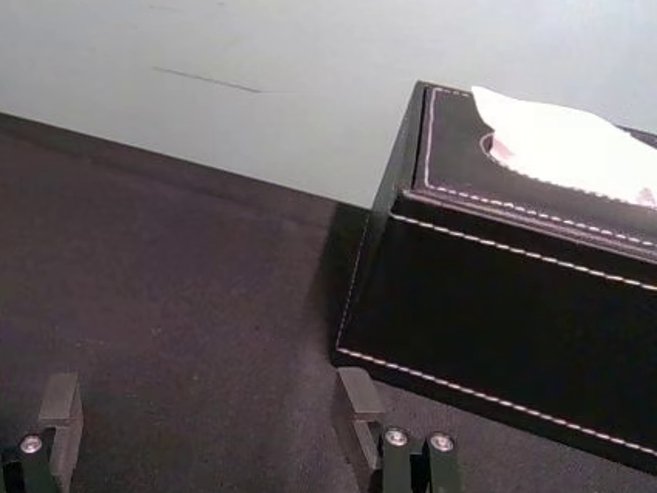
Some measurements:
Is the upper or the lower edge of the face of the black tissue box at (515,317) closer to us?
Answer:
upper
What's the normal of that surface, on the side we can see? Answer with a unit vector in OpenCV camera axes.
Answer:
x=-0.16, y=0.55, z=-0.82
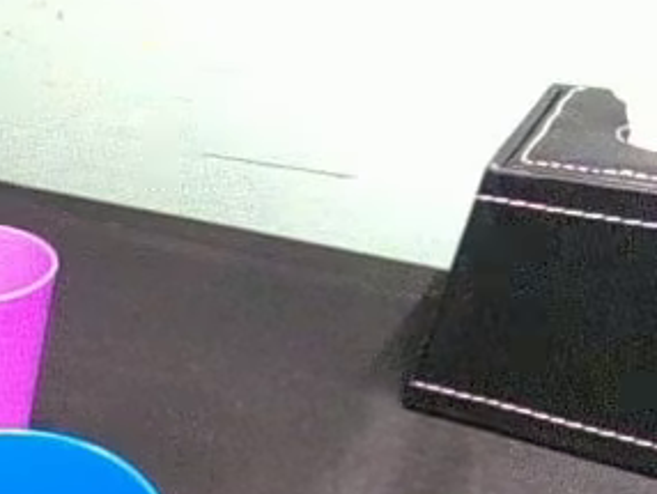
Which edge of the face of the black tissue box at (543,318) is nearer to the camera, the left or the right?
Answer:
right
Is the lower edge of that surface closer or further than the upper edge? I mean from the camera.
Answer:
further
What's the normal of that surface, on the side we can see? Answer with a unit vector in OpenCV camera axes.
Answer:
x=-0.29, y=0.32, z=-0.90
